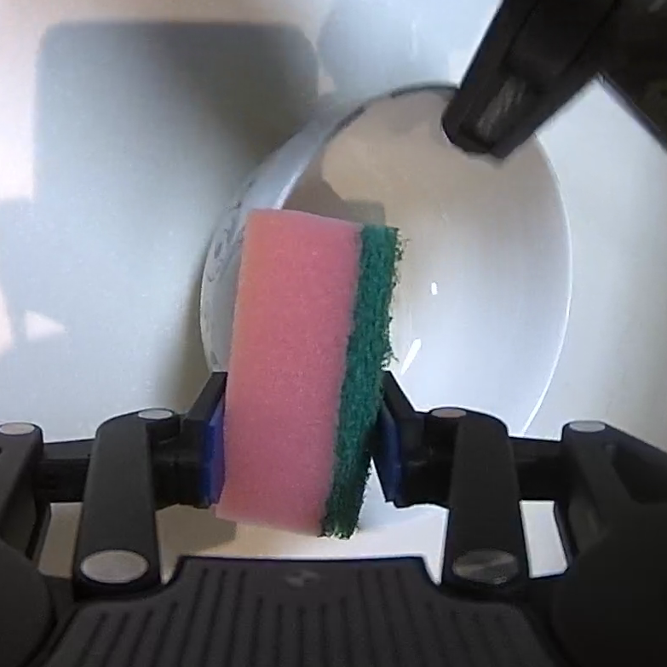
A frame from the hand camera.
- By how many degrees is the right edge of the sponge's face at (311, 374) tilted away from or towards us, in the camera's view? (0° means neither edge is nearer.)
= 4 degrees towards us
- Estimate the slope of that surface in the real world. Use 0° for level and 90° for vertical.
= 38 degrees
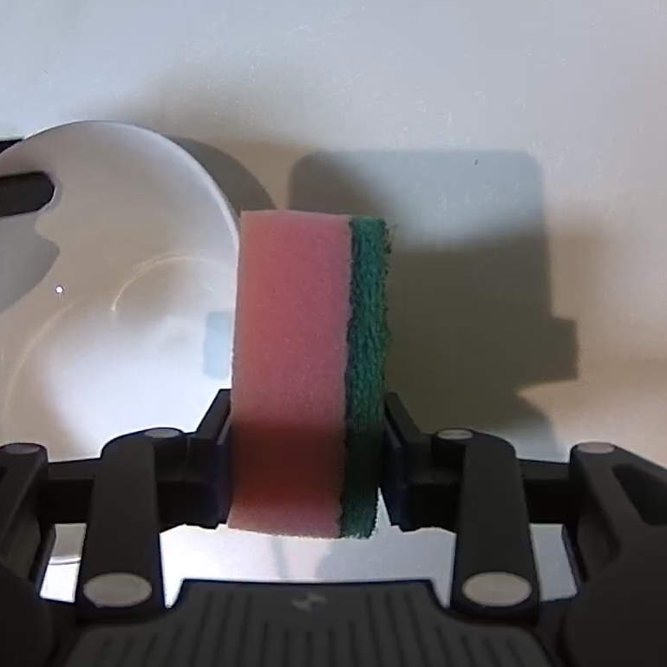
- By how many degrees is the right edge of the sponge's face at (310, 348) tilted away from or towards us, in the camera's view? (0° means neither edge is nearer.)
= 0 degrees
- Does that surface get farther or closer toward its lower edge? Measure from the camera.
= closer
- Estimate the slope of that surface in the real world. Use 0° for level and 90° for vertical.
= 15 degrees
